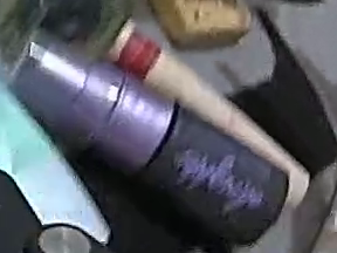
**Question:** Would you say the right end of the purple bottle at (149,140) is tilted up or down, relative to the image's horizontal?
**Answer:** down

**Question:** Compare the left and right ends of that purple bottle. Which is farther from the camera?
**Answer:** right

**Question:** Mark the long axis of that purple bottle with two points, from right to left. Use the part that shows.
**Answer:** (276,219) and (18,61)

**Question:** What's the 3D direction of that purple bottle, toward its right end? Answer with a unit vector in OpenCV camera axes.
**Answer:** [0.83, 0.49, 0.26]

